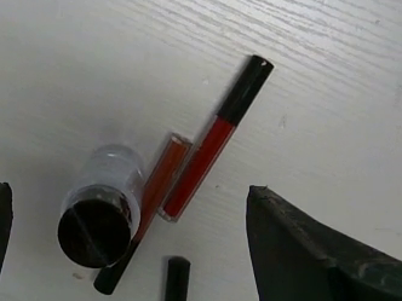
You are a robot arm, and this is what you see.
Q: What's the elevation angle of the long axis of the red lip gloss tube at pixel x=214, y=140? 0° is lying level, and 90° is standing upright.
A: 2 degrees
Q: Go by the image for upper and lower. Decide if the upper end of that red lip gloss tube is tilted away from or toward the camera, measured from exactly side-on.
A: toward
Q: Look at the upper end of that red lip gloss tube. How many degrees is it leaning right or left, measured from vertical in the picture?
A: right by 31 degrees
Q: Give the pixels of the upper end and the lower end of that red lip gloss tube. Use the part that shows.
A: x=264, y=58 and x=166, y=219
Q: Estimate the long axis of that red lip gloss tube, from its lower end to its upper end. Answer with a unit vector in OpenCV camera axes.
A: (0.51, -0.84, -0.19)
